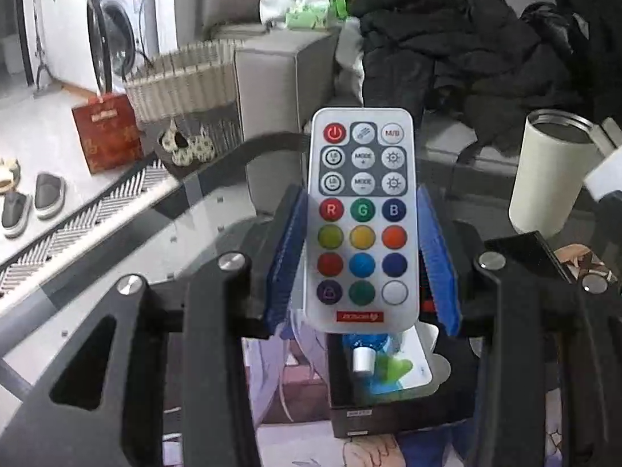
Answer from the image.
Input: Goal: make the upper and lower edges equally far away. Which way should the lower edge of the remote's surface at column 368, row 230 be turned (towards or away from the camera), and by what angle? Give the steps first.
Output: Normal (right, down, forward): (-0.14, -0.08, -0.99)
Result: Turn it away from the camera by 5°.
